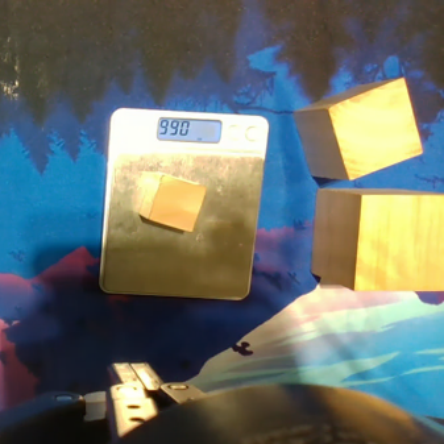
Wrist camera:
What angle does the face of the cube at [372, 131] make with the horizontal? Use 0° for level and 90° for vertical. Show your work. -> Normal (right, down, forward): (0.27, 0.12, -0.95)
Up: (0.32, 0.12, -0.94)
Result: 3°
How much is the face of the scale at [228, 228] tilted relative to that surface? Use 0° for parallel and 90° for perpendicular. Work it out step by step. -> Normal (right, down, forward): (0.31, 0.12, -0.94)
Other normal: (0.27, 0.12, -0.95)
Result: 2°
